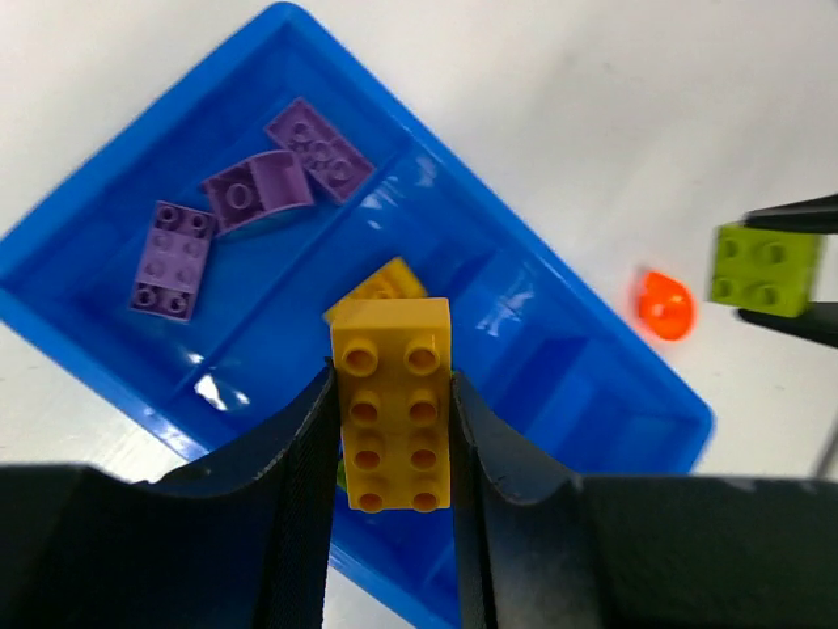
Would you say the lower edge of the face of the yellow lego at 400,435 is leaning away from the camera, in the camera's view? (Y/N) Y
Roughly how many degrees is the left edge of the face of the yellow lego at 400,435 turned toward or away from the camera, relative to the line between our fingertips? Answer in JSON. {"direction": "toward", "degrees": 1}
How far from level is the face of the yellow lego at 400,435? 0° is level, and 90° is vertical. 30°
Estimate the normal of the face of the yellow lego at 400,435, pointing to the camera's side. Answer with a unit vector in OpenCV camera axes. (0.02, 0.34, -0.94)
